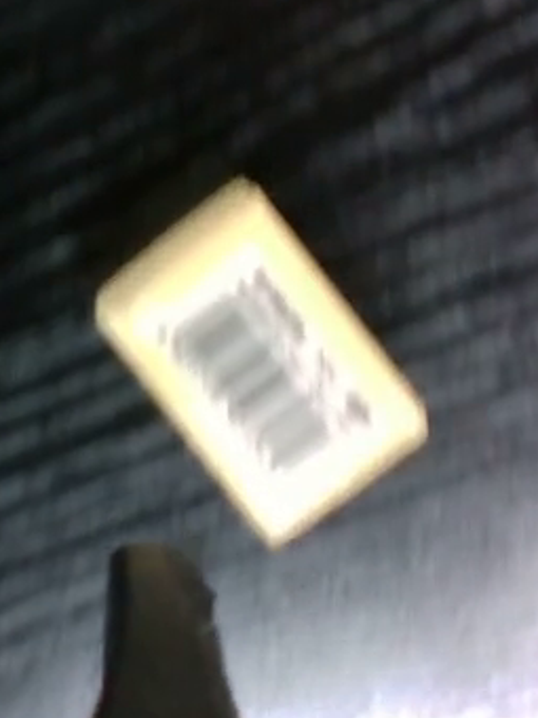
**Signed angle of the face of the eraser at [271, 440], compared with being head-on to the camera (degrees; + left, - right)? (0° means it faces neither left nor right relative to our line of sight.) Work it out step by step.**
Normal (right, down, forward): x=0.25, y=0.14, z=-0.96
Result: -15

